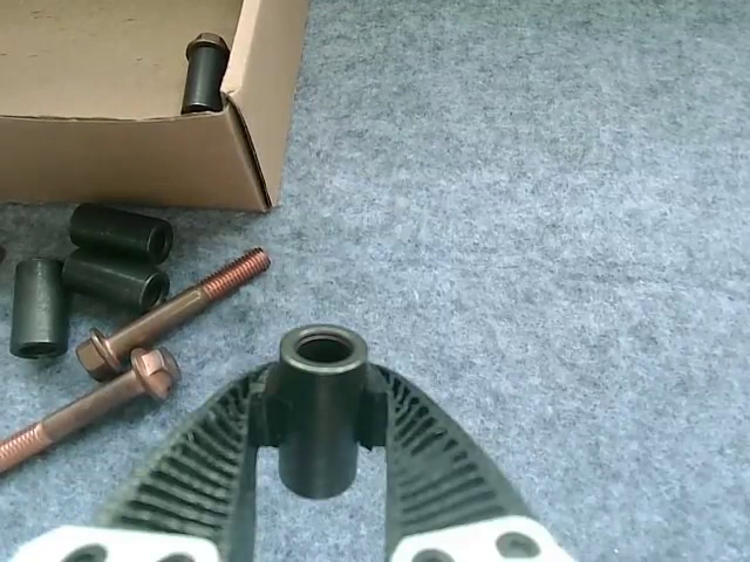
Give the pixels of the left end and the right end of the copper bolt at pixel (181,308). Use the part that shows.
(84,368) and (267,255)
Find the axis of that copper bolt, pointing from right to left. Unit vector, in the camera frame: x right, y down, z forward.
(-0.77, 0.53, -0.36)
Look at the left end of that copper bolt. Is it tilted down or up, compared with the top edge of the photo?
Down
